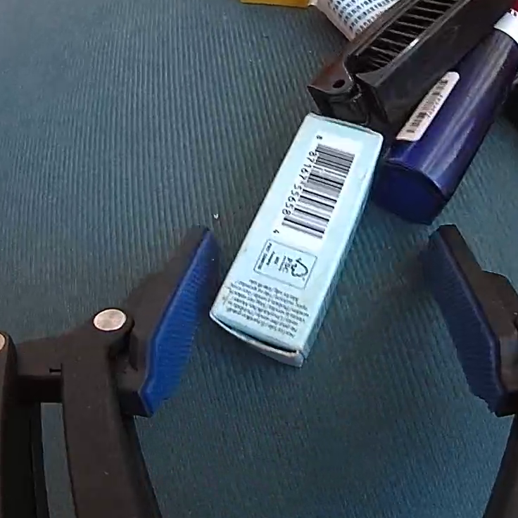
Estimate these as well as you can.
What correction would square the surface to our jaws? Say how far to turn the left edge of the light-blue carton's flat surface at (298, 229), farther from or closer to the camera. turn it closer to the camera by 2°
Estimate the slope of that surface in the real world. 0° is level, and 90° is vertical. 2°
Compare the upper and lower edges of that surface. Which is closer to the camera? the lower edge
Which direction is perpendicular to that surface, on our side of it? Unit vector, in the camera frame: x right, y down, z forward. [-0.14, -0.26, -0.95]
